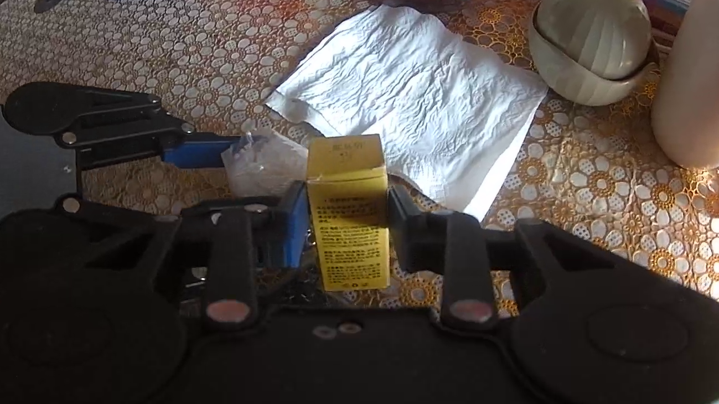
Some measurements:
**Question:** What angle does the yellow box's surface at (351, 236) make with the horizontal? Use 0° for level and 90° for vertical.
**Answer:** 61 degrees

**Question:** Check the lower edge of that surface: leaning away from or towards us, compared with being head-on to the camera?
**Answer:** Away

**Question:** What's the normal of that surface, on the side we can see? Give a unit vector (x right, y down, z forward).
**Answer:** [0.03, 0.59, -0.81]

